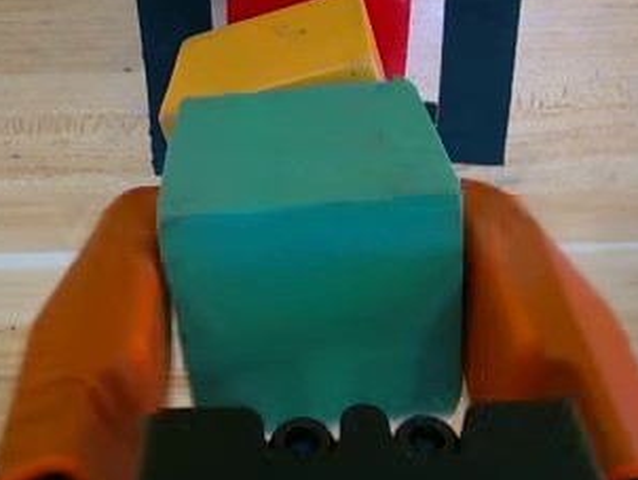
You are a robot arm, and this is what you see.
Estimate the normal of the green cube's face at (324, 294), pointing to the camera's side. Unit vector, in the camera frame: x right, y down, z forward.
x=0.07, y=0.47, z=-0.88
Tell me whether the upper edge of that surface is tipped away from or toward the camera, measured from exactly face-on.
toward
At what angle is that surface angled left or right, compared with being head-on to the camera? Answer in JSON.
{"direction": "right", "degrees": 5}
